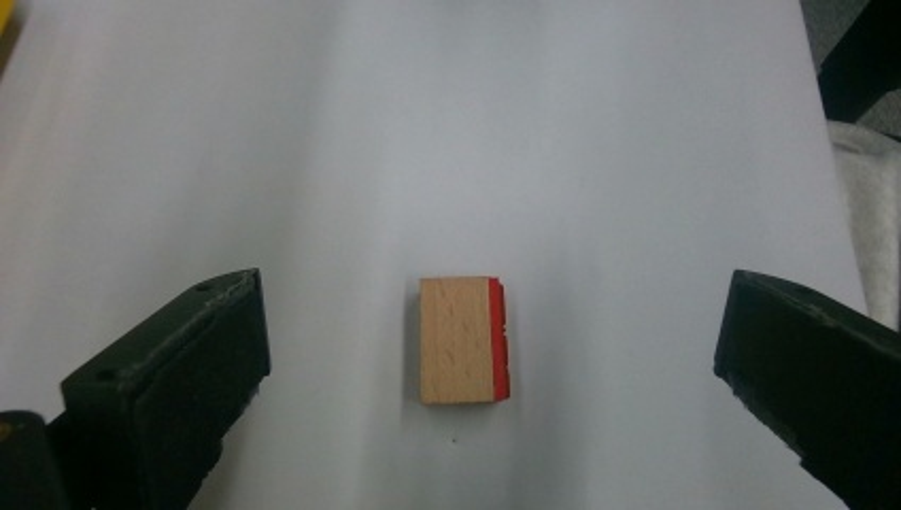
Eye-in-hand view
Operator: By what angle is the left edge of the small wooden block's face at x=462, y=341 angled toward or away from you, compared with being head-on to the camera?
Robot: 1 degree toward
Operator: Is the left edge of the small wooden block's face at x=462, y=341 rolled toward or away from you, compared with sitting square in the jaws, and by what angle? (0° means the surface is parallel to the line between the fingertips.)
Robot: 0 degrees
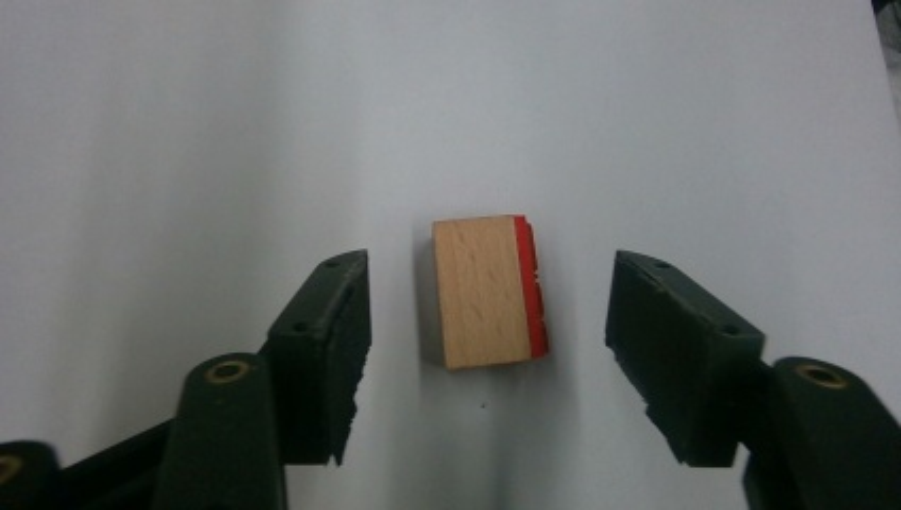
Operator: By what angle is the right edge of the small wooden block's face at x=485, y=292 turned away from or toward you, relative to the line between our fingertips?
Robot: 2 degrees away
